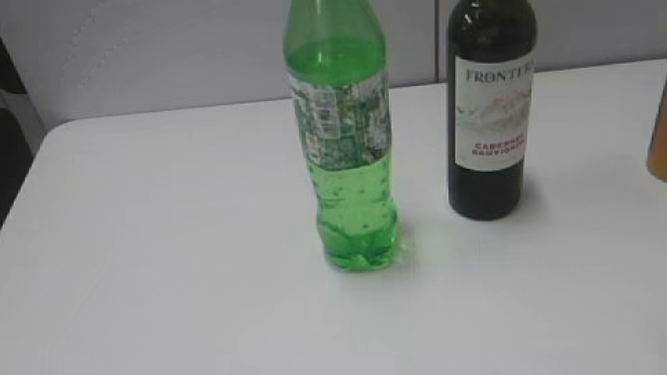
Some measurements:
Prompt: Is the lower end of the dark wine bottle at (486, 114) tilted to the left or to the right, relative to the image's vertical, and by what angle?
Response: 2° left

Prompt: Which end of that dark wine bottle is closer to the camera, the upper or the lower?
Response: Upper

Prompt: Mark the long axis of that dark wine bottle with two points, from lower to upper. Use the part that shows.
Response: (483, 219) and (490, 0)

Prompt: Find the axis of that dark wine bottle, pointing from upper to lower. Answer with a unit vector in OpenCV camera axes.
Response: [0.15, 0.75, 0.64]

